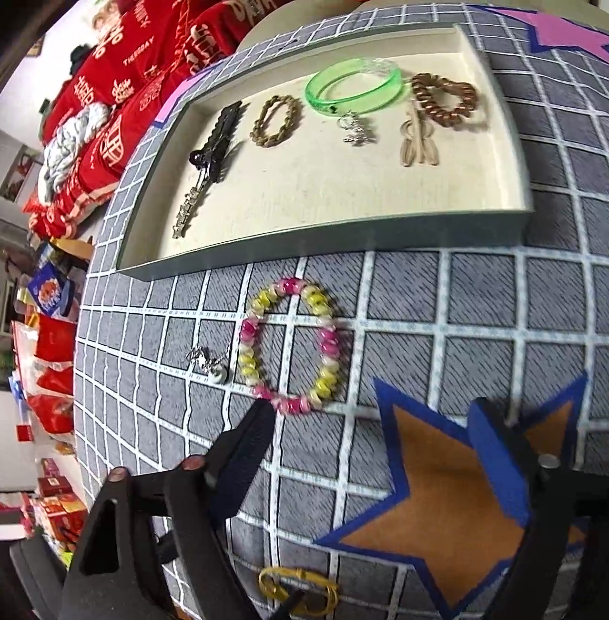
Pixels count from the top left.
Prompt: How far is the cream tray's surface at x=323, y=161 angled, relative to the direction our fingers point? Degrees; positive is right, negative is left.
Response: -16

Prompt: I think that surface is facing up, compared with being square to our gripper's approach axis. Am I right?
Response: yes

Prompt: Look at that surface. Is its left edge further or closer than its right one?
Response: further

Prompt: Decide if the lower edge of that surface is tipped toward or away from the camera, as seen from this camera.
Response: toward the camera

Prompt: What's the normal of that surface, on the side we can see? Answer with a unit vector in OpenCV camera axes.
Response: (-0.45, -0.20, -0.87)

